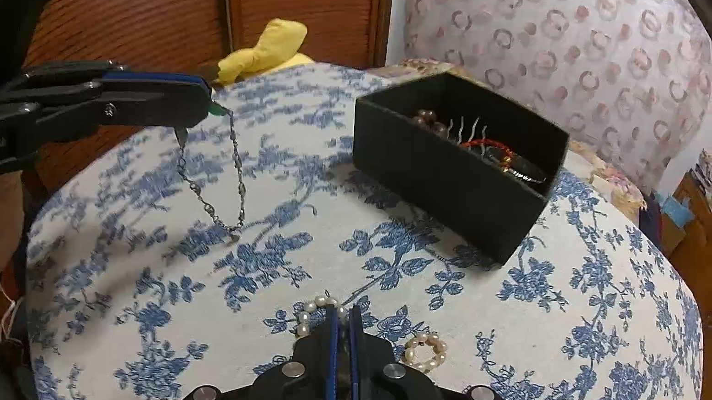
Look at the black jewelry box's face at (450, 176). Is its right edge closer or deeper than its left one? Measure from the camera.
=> closer
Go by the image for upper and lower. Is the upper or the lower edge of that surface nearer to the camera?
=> upper
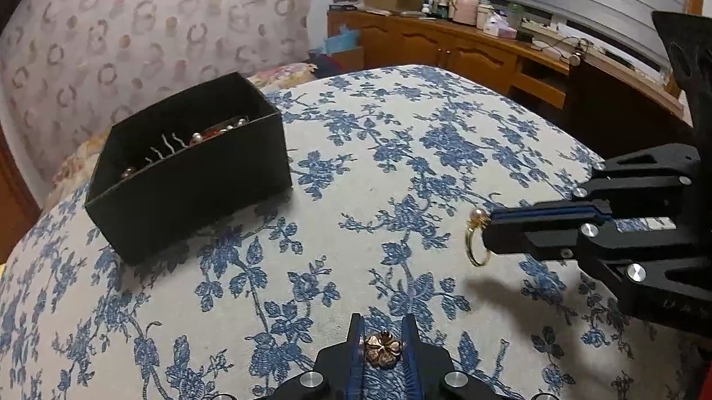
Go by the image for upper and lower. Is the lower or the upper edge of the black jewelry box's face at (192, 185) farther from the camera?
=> lower
